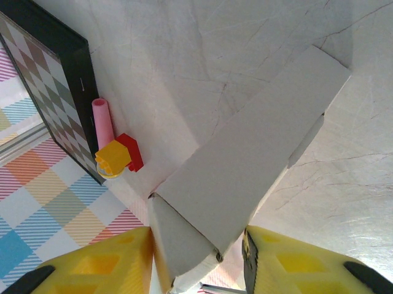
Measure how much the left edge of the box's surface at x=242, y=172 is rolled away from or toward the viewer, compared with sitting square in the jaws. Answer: 8 degrees toward
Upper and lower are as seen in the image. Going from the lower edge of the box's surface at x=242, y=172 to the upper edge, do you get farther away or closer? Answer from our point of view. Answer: farther away
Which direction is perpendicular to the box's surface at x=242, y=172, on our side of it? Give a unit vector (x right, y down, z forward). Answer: [0.12, -0.49, -0.86]
